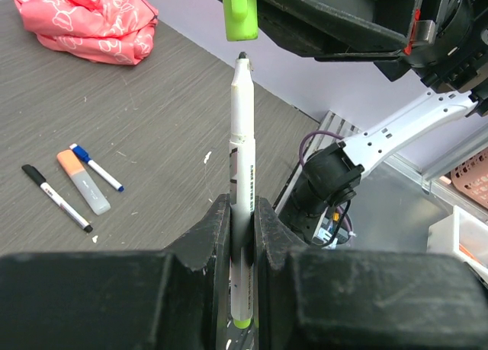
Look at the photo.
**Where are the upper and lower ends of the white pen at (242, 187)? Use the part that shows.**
(243, 52) and (240, 328)

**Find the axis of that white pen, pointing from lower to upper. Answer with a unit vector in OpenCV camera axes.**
(0.01, -0.95, -0.31)

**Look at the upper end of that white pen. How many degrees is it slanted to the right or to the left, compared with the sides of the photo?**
0 degrees

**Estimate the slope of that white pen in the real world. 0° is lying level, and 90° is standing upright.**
49 degrees

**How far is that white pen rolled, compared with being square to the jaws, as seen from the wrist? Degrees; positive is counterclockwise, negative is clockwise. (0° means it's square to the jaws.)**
0

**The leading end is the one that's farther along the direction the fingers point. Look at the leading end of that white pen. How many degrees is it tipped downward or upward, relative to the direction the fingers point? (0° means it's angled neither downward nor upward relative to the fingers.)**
56 degrees upward

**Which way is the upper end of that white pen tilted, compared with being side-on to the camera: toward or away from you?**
toward me

